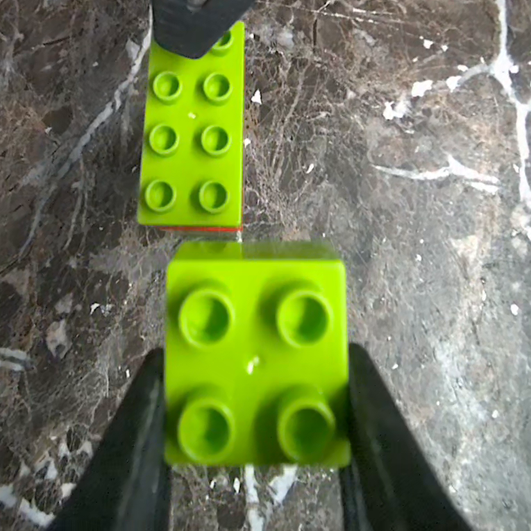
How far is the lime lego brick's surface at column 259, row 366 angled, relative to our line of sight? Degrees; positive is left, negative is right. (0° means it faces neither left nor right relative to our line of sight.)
-2
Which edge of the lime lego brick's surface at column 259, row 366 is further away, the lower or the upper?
lower
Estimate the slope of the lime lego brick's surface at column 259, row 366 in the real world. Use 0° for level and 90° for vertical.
6 degrees
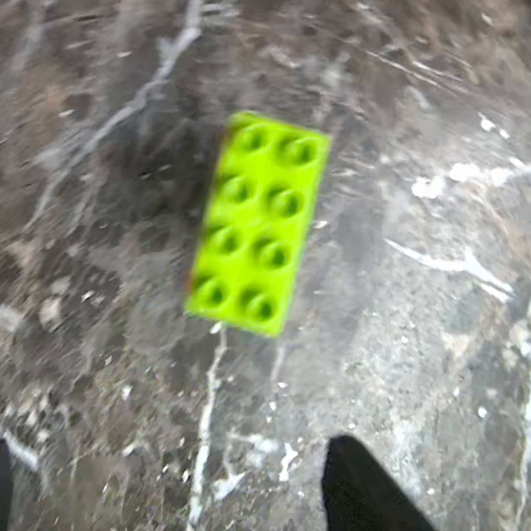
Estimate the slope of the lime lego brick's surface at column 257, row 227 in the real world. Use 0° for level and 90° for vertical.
2 degrees
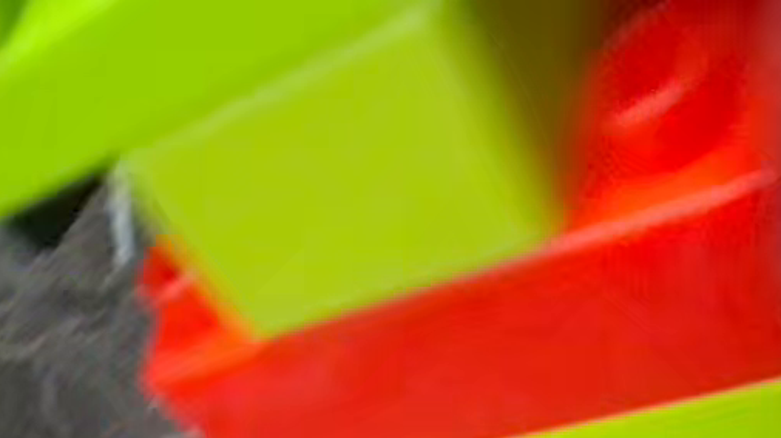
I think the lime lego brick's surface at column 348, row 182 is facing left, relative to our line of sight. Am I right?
yes
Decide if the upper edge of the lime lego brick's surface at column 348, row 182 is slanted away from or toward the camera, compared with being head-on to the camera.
toward
